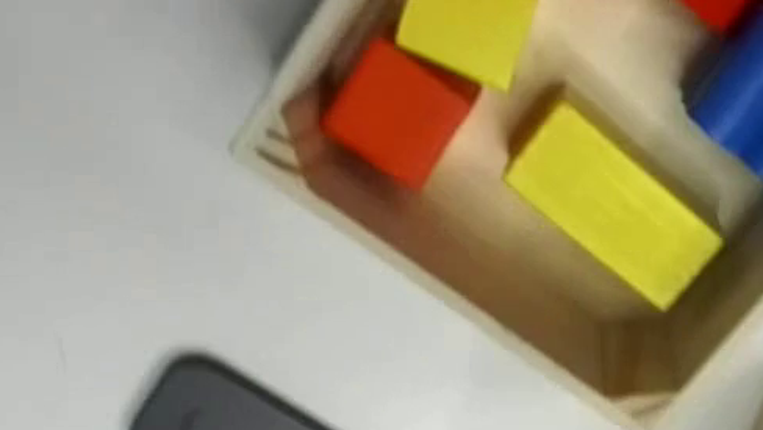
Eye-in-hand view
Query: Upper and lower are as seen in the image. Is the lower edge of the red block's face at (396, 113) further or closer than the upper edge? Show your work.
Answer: Normal (right, down, forward): (-0.12, 0.27, -0.96)
Result: further
